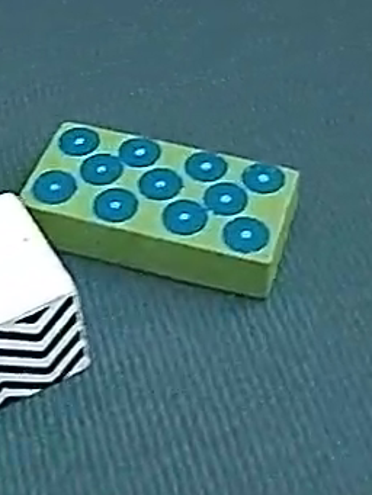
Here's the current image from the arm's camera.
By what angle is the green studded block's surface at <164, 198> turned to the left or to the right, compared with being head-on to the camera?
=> left by 3 degrees
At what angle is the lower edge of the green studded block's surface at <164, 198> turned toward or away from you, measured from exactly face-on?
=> toward by 41 degrees
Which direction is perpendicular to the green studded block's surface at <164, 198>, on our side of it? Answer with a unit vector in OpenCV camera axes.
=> x=-0.03, y=-0.61, z=-0.79
